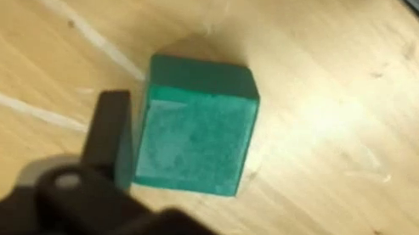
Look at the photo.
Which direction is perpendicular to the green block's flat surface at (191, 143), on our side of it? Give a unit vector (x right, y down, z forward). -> x=0.07, y=0.45, z=-0.89
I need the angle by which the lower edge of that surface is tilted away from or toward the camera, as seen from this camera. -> away from the camera by 29 deg
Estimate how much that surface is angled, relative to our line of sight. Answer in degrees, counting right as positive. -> 3
